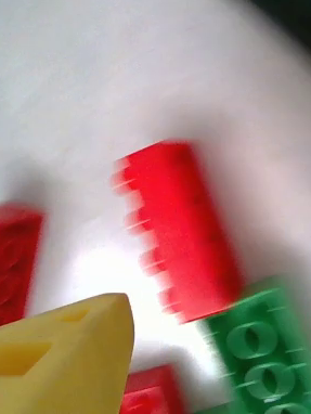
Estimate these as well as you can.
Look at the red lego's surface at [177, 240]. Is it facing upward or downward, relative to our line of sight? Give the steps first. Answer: Normal (right, down, forward): [-0.42, 0.10, -0.90]
Result: downward
